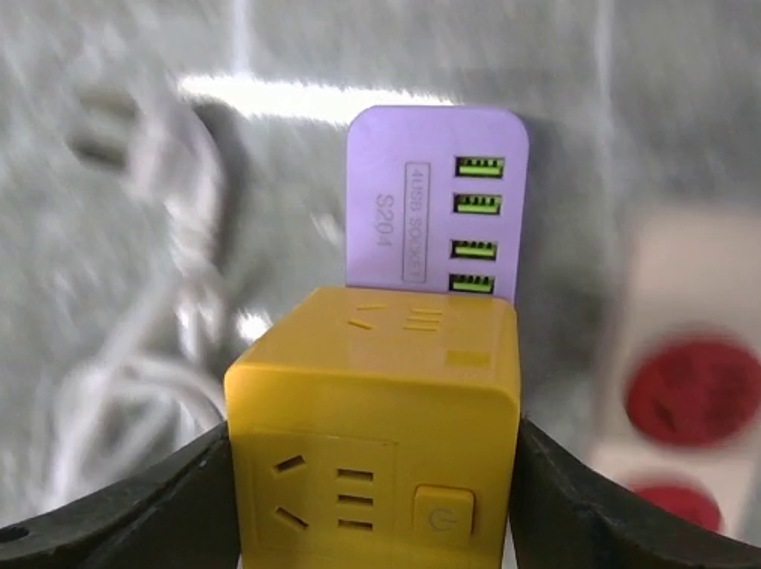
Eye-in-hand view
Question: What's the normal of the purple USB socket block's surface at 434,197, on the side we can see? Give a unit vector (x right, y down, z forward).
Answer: (-0.25, 0.20, -0.95)

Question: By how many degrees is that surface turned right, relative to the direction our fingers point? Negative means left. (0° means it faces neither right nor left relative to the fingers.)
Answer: -14

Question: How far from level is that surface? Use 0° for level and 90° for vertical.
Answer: 1°

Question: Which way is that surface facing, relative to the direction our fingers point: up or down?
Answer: Up

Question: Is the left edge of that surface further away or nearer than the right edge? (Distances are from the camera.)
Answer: Further away

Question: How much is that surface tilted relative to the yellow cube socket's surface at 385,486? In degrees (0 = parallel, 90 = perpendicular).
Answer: 4°

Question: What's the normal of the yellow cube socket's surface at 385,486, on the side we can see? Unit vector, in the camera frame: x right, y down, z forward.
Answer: (-0.20, 0.24, -0.95)

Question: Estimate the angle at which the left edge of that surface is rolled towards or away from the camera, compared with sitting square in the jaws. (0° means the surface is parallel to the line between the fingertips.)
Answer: Away by 9°

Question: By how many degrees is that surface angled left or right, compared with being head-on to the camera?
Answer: Left by 13°

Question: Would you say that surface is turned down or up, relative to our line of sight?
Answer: Down

